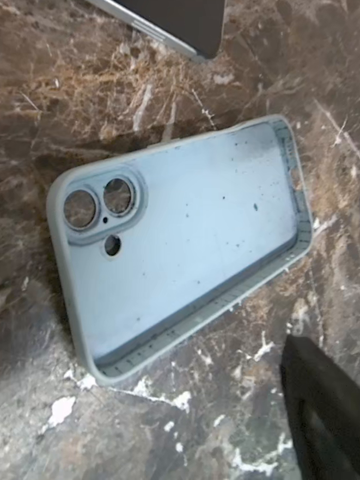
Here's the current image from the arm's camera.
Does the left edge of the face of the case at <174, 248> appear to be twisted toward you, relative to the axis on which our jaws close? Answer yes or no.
yes
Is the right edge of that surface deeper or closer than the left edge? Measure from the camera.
deeper
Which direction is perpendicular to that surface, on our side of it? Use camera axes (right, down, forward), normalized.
[0.66, 0.06, -0.75]
